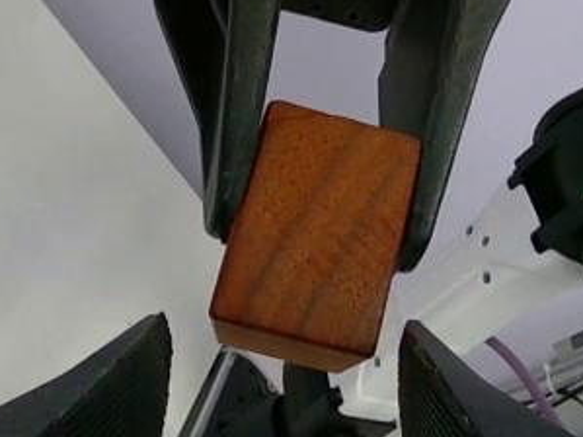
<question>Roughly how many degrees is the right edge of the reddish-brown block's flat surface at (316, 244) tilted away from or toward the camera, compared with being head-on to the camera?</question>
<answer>Away by 6°</answer>
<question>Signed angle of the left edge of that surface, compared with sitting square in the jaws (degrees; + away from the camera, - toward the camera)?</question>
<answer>-5</answer>
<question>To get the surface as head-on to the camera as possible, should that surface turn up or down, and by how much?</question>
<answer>Turn it down by 13°</answer>
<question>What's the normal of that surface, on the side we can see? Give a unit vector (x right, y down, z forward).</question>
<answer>(0.07, -0.25, -0.97)</answer>
